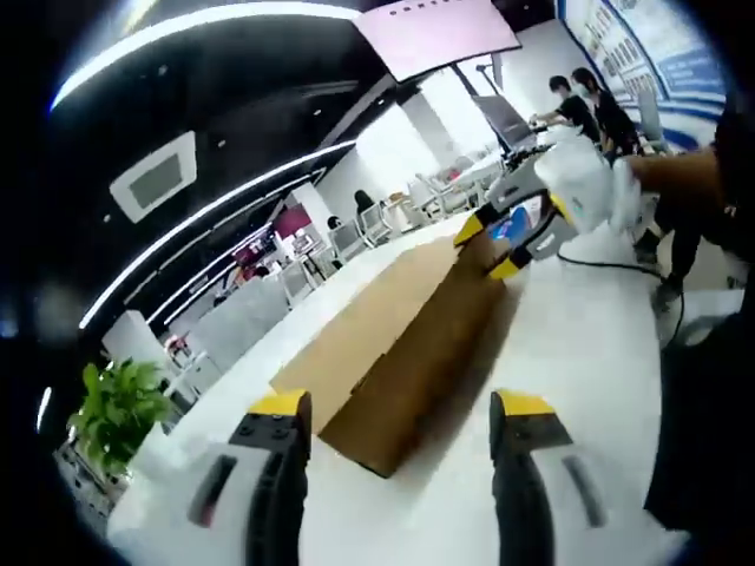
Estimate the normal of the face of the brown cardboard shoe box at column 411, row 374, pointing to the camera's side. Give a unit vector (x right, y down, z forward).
[0.62, -0.05, -0.78]
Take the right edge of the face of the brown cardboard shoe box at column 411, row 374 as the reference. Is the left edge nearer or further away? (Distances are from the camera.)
Nearer.
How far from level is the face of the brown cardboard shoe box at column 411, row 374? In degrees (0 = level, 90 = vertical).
85°.
